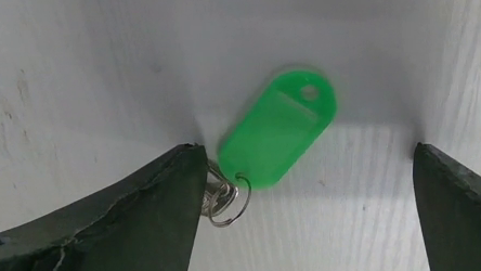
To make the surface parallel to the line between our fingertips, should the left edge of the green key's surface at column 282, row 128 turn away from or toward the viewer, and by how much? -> turn it 7 deg toward the viewer
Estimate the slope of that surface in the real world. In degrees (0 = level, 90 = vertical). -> 1 deg
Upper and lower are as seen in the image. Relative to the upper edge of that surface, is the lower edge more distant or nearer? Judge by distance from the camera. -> more distant
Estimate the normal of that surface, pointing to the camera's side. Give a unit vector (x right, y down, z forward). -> (-0.26, 0.55, -0.80)
